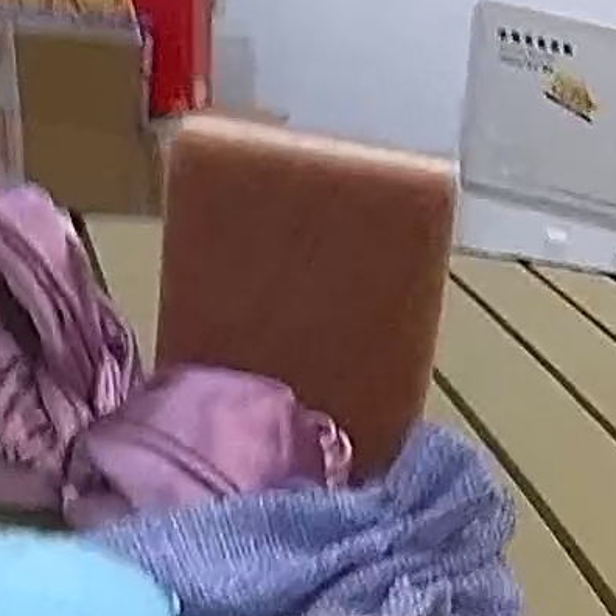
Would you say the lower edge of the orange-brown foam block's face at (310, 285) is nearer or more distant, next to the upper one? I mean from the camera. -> more distant
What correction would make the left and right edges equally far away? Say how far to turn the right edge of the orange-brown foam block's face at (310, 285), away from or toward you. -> turn it away from me by 2 degrees
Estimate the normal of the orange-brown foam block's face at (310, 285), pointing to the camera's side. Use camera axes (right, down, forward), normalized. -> x=-0.05, y=0.22, z=-0.98
